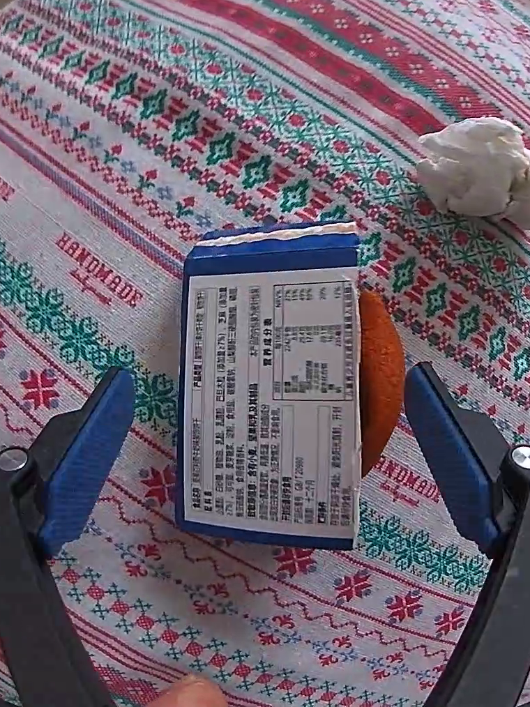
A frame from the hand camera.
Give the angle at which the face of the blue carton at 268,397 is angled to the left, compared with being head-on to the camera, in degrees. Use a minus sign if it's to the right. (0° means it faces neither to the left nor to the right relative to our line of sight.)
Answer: 14
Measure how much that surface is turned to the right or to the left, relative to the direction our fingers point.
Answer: left by 16°
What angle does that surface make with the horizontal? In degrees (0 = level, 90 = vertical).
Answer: 21°
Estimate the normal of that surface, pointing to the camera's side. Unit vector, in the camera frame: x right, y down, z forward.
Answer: x=-0.24, y=-0.05, z=-0.97
